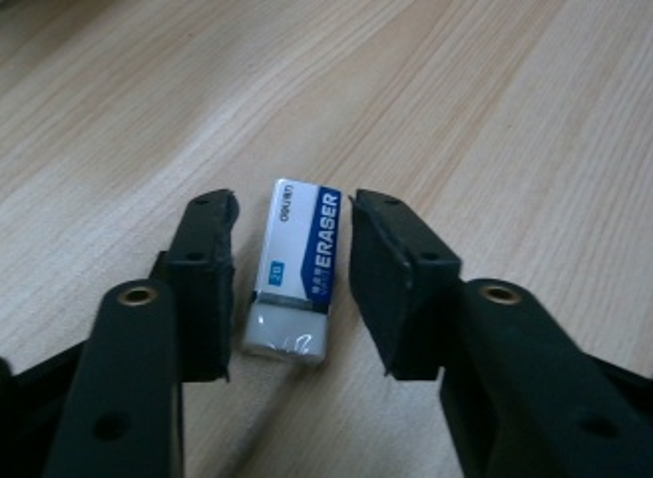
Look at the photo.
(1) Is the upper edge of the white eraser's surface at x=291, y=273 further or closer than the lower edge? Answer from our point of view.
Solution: further
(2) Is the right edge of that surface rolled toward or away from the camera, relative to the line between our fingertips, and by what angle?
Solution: away by 4 degrees
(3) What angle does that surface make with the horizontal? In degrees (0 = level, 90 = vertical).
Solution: 1 degree
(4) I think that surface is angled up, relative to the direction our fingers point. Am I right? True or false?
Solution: true
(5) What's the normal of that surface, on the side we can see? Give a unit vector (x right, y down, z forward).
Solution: [0.20, -0.42, -0.89]
